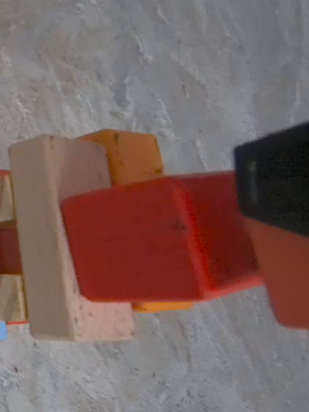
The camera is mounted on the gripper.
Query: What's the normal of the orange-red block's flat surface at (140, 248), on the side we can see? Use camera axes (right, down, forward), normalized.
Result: (-0.42, 0.08, -0.91)
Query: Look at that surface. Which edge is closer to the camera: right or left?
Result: the right edge
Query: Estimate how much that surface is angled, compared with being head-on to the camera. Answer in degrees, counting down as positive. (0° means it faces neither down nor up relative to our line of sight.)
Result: 8
